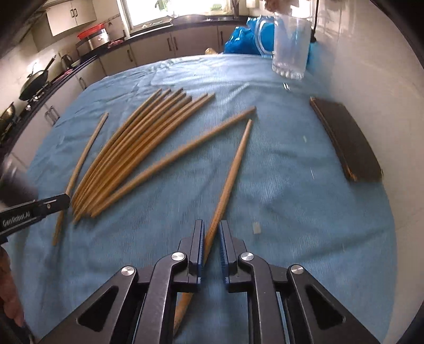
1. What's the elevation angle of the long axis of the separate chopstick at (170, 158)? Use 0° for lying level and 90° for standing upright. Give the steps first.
Ends: right (256, 109); left (91, 216)
Axis, left to right (right, down, forward): (0.79, -0.54, 0.29)
Up: (-0.06, -0.55, -0.83)
Result: 0 degrees
